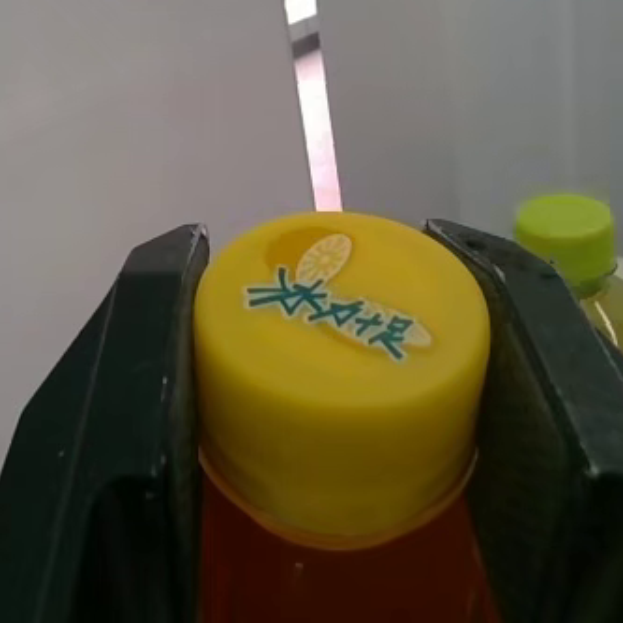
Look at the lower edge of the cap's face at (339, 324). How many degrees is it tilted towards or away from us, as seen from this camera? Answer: towards us by 47°
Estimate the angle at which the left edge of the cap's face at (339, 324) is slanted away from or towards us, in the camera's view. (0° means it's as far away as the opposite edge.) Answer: towards us by 4°
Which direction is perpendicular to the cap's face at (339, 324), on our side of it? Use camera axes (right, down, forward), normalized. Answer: (0.03, -0.74, -0.67)
